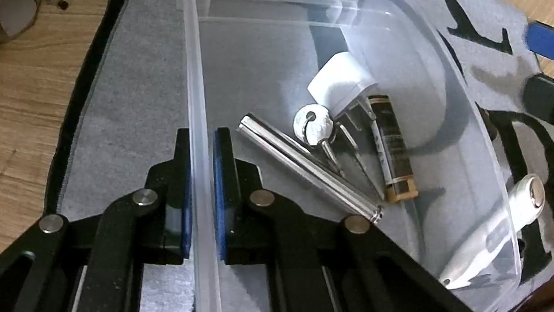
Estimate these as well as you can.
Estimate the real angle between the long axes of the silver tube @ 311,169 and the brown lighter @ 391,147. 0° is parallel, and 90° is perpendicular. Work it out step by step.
Ends: right 380,220; left 243,116
Axis, left to right (right, down, forward): [0.79, 0.62, 0.02]
Other ends: upper 375,93; lower 404,201
Other axis, lower to upper: [-0.14, -0.94, 0.30]
Result: 47°
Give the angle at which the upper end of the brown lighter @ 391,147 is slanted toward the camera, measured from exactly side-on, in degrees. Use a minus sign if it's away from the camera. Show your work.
Ends: upper 375,93; lower 404,201
Axis, lower to upper (right, down, forward): [-0.14, -0.94, 0.30]
Result: -14
